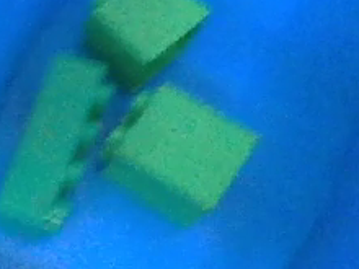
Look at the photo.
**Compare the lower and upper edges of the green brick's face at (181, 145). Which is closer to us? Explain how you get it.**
Normal (right, down, forward): (0.23, -0.30, -0.93)
Result: lower

